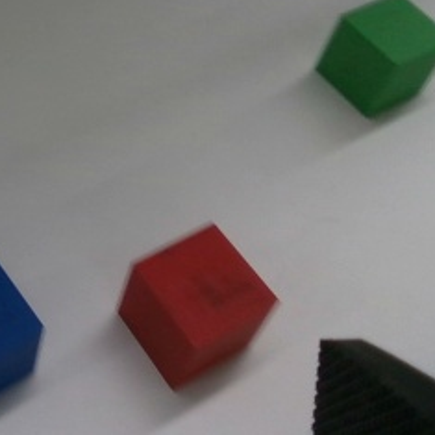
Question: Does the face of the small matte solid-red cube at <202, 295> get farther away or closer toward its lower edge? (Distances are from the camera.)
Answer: Closer.

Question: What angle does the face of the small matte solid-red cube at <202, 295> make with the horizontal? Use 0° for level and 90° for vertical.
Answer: 3 deg.

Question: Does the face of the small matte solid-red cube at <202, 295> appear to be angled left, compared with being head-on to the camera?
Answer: No.

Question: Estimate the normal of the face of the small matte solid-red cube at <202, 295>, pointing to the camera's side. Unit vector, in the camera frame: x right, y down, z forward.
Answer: (0.23, -0.50, -0.83)

